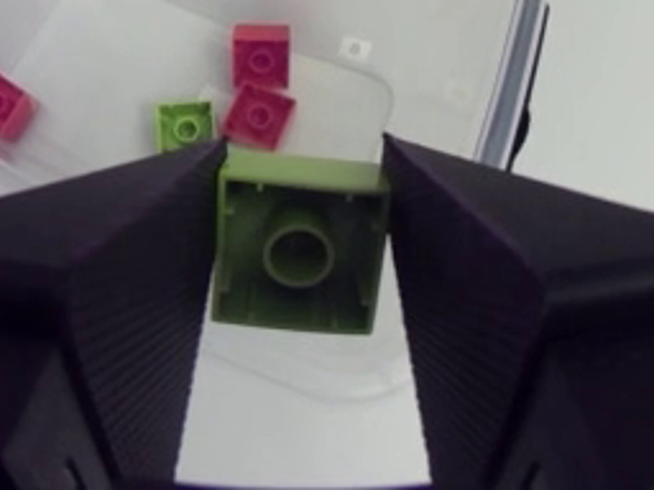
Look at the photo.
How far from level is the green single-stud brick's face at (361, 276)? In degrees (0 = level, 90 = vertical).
32 degrees.
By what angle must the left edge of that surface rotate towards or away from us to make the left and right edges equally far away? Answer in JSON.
{"turn": "away", "degrees": 5}
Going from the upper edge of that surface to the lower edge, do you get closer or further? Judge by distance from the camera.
Further.
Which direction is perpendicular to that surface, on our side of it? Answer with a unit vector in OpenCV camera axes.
(0.01, 0.45, -0.89)
